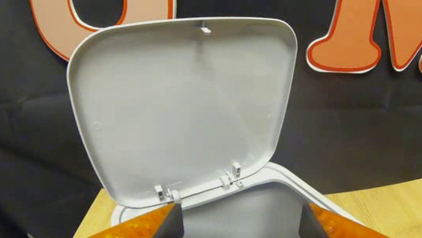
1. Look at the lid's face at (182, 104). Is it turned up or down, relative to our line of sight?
Down.
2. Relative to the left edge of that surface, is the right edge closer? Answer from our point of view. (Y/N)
N
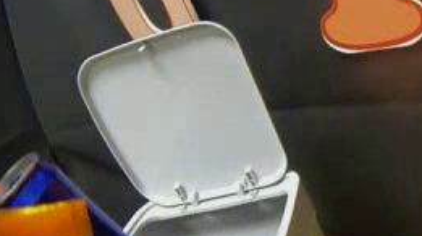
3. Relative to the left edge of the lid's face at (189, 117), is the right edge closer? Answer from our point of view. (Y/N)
Y
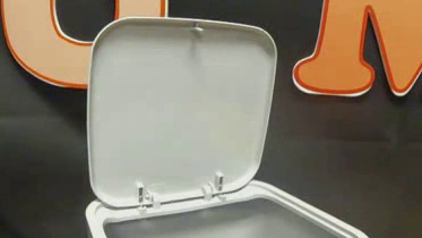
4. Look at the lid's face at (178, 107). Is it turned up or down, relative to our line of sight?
Down.
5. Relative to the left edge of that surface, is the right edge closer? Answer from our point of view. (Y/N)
N
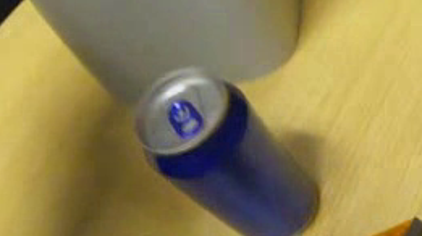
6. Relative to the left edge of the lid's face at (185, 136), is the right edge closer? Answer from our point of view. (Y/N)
Y
